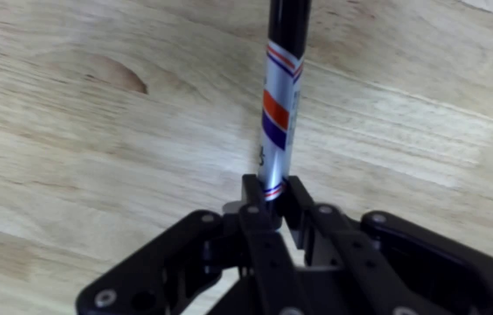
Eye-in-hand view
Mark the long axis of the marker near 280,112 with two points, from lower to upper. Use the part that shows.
269,212 and 291,0
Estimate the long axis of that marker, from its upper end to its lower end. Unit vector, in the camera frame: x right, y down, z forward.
[-0.05, 0.89, 0.46]
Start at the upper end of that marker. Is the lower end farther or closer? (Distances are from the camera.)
Farther.
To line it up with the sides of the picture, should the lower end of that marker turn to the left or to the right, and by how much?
Turn it right by 6°.
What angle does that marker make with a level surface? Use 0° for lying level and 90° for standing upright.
2°.
